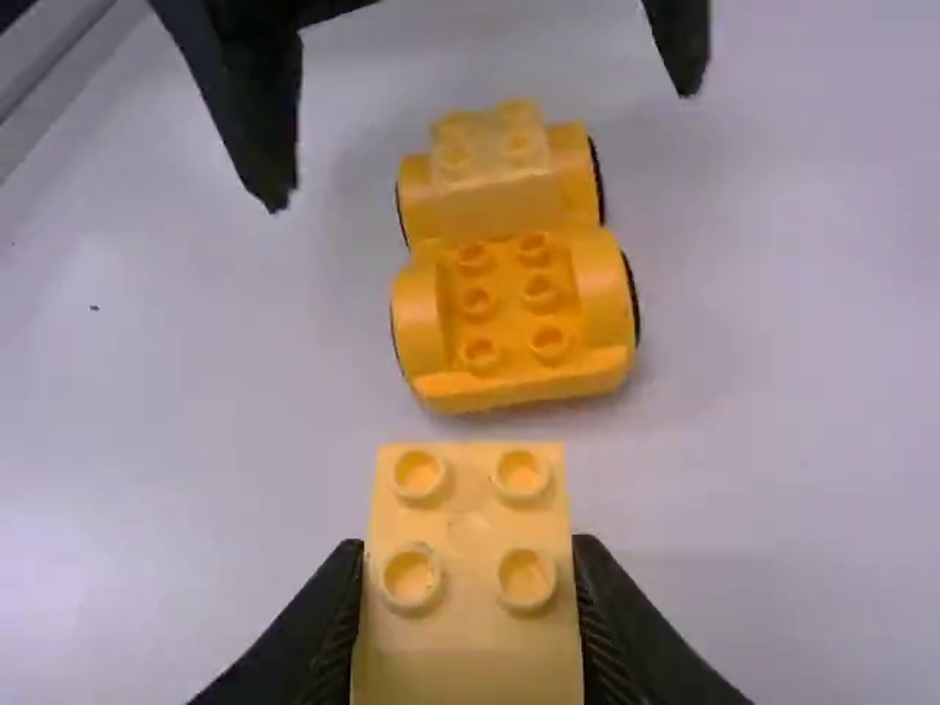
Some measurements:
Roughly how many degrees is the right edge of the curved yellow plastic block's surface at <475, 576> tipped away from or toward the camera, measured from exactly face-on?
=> 0°.
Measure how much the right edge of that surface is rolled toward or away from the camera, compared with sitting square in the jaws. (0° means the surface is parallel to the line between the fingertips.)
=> 0°.
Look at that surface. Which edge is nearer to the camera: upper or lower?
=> Lower.
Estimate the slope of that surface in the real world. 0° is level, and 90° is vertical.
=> 11°.
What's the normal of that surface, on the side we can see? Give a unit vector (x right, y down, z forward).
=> (-0.01, -0.61, -0.79)
